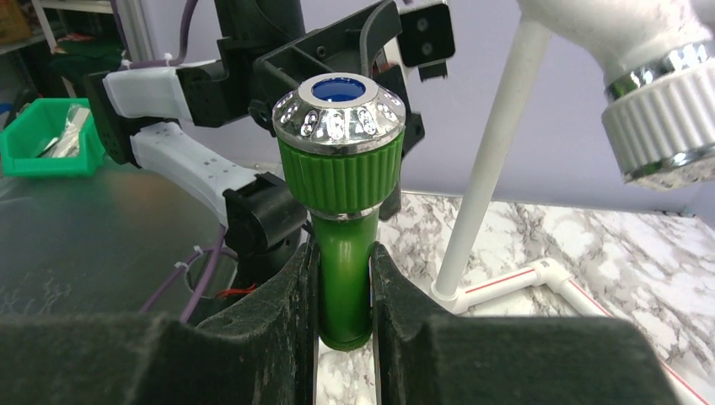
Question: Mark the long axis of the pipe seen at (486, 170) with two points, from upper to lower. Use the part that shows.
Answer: (537, 19) and (441, 302)

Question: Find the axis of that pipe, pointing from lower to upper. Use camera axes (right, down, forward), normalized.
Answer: x=0.08, y=-0.80, z=-0.59

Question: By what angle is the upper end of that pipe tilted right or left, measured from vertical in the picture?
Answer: 19 degrees right.

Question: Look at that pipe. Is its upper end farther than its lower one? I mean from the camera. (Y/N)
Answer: N

